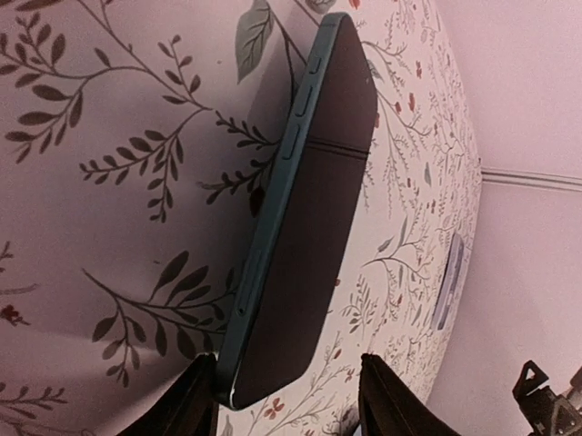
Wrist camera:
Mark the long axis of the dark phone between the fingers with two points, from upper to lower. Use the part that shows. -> column 357, row 17 and column 255, row 415
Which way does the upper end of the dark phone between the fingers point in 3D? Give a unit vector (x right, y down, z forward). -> (0.25, -0.97, 0.07)
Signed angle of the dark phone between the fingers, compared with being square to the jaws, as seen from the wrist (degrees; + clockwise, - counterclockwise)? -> 17
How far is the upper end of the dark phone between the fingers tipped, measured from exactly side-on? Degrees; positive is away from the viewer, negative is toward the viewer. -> 8
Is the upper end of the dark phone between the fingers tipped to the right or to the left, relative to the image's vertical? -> to the right
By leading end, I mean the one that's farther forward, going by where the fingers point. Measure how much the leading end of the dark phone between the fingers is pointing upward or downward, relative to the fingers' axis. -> upward by 60°
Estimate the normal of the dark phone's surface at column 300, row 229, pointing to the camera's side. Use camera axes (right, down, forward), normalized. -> (0.86, 0.19, -0.48)
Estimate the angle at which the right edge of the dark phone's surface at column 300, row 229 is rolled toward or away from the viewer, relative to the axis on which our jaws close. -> away from the viewer by 59°
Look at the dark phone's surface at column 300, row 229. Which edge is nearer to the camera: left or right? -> the left edge
